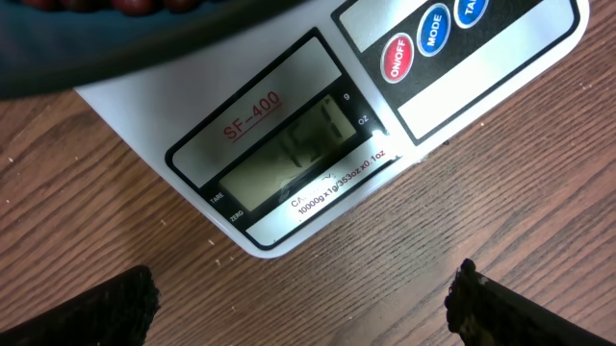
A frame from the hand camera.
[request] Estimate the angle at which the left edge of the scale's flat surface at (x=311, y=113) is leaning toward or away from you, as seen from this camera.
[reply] 7° toward me
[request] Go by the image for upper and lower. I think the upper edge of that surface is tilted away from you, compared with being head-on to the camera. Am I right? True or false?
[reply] False
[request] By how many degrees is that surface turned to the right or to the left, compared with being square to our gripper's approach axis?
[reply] 6° to the right
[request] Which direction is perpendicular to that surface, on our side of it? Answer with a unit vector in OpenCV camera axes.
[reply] [0.10, 0.39, -0.91]
